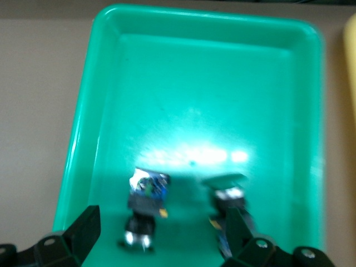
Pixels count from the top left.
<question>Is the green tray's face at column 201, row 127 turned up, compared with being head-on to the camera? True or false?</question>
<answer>True</answer>
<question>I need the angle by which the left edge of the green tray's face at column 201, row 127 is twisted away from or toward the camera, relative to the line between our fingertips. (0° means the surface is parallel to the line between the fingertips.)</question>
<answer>Away by 1 deg</answer>
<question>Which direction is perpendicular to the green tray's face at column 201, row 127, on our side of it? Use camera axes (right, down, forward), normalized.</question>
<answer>x=-0.01, y=-0.17, z=-0.99</answer>
